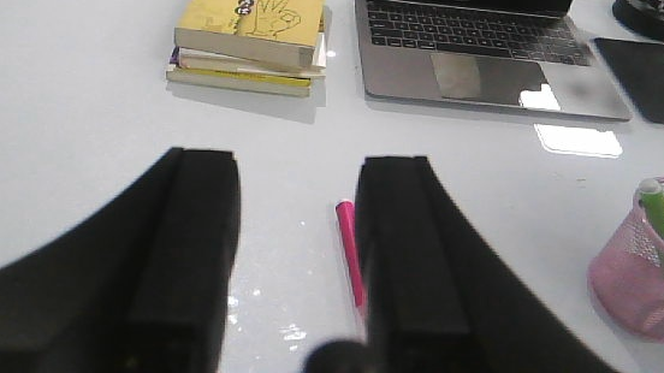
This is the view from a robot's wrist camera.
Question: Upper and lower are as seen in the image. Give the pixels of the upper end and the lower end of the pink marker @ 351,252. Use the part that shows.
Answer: 342,200 and 360,308

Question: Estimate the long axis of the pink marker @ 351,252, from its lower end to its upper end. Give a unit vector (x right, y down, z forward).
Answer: [-0.12, -0.79, 0.61]

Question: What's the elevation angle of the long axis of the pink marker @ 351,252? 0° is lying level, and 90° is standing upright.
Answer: 0 degrees.

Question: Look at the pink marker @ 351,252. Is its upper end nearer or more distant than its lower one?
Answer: More distant.

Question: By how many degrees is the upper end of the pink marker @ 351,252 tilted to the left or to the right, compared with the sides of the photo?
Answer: 9 degrees to the left.

